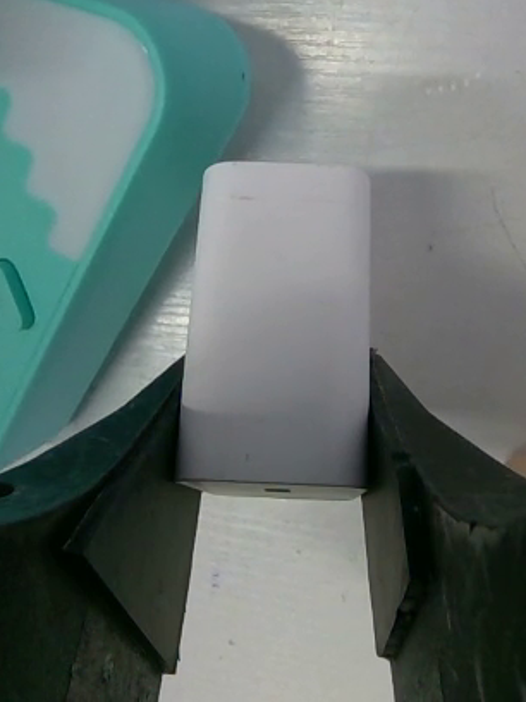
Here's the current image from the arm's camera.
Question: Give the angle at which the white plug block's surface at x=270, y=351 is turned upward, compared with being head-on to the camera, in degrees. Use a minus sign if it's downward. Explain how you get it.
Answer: Normal (right, down, forward): (-0.13, -0.20, -0.97)
Result: 11

